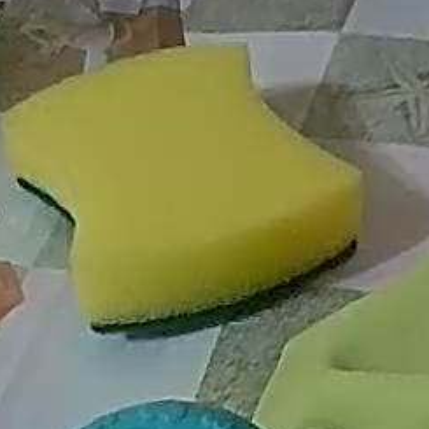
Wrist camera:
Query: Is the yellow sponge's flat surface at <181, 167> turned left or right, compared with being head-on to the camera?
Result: Left
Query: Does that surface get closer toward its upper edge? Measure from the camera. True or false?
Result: False
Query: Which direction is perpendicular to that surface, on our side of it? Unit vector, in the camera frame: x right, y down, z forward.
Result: (-0.10, -0.76, -0.64)
